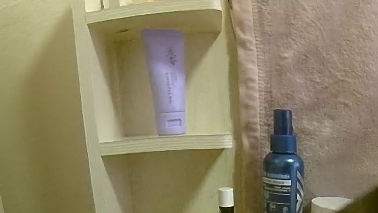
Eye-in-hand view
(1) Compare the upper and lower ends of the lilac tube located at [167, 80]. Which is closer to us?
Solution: the lower end
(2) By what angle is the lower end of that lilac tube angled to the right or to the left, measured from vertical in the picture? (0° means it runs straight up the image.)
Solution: 5° to the right
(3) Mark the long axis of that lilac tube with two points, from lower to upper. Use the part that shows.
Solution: [172, 134] and [162, 27]
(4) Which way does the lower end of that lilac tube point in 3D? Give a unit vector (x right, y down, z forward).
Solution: [0.07, 0.99, -0.09]
